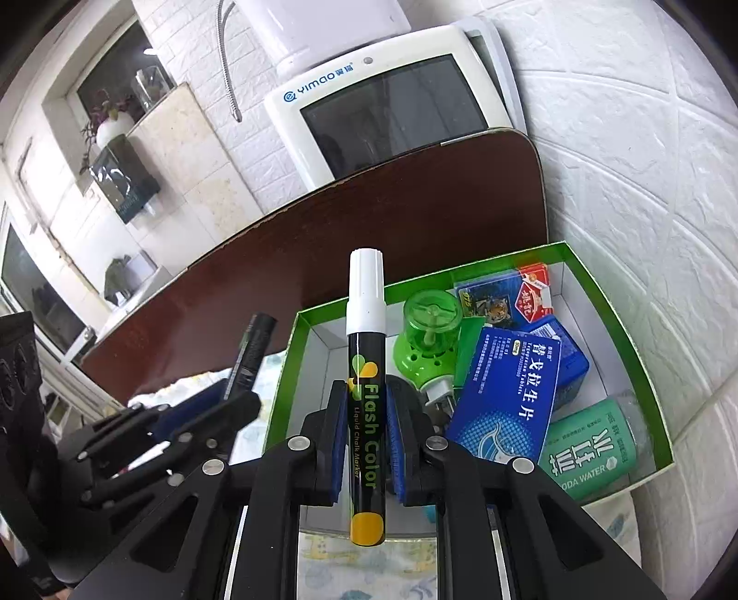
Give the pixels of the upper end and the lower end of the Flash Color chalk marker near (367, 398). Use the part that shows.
(364, 248) and (369, 546)
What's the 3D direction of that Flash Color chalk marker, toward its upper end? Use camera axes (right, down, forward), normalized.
[-0.02, -0.94, 0.35]
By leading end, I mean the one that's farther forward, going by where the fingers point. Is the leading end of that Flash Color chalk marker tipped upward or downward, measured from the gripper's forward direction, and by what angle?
upward by 58 degrees
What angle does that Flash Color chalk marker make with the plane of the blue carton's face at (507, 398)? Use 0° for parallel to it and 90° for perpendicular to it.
23 degrees
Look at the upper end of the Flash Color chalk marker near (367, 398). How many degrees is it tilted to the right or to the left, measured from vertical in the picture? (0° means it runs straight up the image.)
to the left by 1 degree
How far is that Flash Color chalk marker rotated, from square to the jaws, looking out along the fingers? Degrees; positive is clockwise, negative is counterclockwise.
-1
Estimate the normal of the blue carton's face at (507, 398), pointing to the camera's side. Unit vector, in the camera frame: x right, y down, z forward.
[-0.32, -0.66, -0.68]
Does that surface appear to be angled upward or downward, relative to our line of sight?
upward
